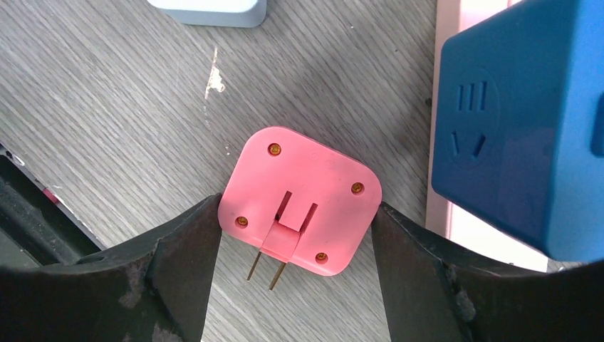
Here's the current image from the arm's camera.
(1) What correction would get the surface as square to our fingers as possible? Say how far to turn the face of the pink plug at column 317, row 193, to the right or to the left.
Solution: turn it 1 deg right
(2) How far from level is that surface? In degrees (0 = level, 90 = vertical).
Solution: 1 deg
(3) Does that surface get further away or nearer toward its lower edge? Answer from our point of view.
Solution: further away
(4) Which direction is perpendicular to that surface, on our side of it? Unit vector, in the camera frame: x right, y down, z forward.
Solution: x=-0.02, y=0.17, z=-0.99
